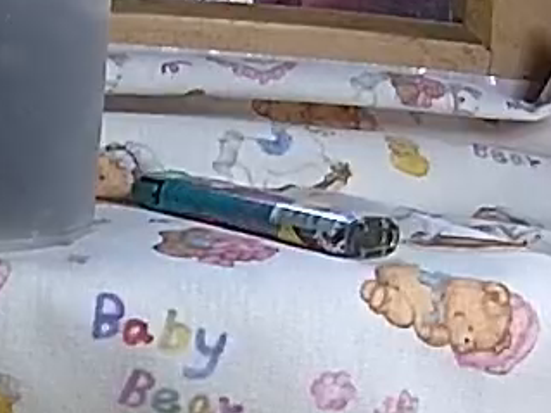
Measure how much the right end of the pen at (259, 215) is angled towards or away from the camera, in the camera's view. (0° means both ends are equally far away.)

38 deg towards the camera

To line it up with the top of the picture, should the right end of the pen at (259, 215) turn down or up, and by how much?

turn it 14 deg up

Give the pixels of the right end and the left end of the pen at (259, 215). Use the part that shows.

(397, 251) and (121, 182)

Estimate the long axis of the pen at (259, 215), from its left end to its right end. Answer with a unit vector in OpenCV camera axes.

x=0.78, y=0.18, z=-0.59

